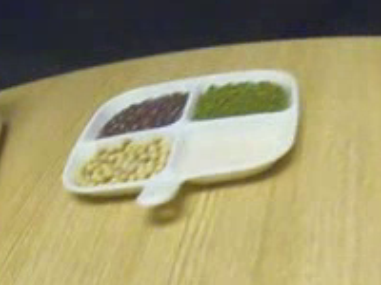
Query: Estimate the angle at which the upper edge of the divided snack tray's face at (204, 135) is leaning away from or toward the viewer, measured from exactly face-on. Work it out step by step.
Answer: Normal (right, down, forward): x=-0.27, y=-0.82, z=-0.50
Result: away by 59°
